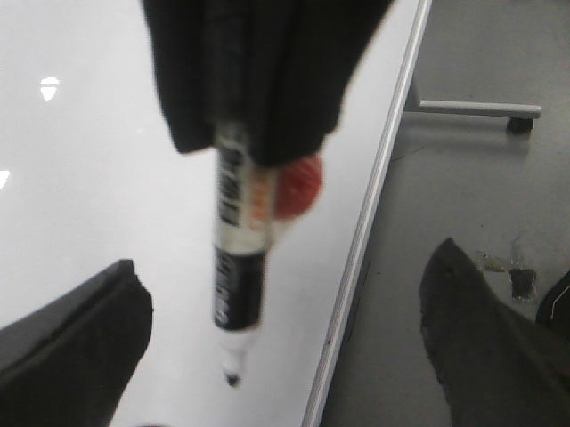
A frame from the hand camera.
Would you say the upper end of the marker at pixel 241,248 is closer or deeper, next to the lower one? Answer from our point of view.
Closer

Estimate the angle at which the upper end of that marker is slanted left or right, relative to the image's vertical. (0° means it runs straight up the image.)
Right by 2 degrees

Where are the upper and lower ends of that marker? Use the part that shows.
246,122 and 235,385

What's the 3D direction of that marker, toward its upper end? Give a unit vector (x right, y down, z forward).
[0.09, -0.81, -0.58]

